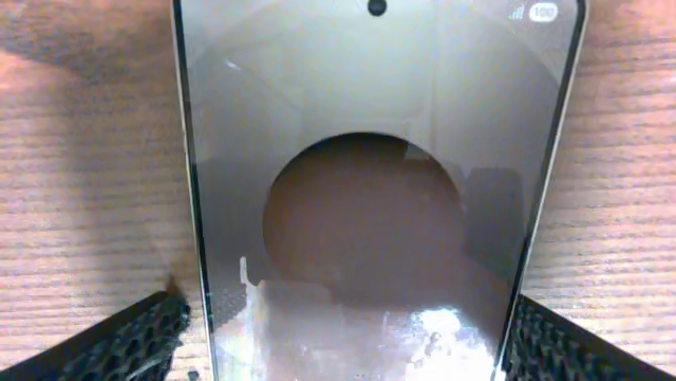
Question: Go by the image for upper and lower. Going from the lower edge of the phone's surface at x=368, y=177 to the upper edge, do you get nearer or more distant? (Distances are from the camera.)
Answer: Nearer

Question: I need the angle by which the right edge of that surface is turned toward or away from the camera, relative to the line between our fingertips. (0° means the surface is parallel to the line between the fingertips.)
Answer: 0 degrees

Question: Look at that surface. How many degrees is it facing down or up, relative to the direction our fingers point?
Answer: Up by 8 degrees

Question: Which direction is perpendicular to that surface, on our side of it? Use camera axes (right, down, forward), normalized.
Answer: [-0.01, 0.31, -0.95]

